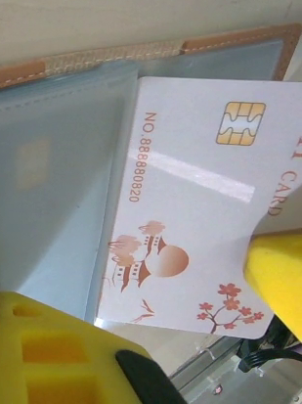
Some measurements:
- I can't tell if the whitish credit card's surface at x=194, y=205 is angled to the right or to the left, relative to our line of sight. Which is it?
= to the right
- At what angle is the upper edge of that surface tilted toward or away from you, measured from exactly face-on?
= toward me by 30°
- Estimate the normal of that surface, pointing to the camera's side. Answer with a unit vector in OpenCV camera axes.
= [0.23, 0.47, -0.85]
